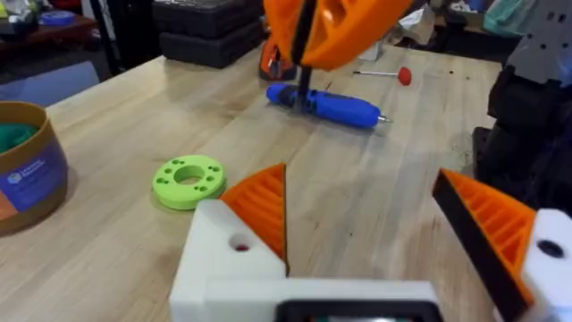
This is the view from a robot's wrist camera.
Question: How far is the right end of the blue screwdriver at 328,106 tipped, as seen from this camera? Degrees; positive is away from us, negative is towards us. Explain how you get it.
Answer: Ends: right 391,122; left 266,90
Axis, left to right (right, down, forward): x=0.87, y=0.30, z=-0.39
Result: -19

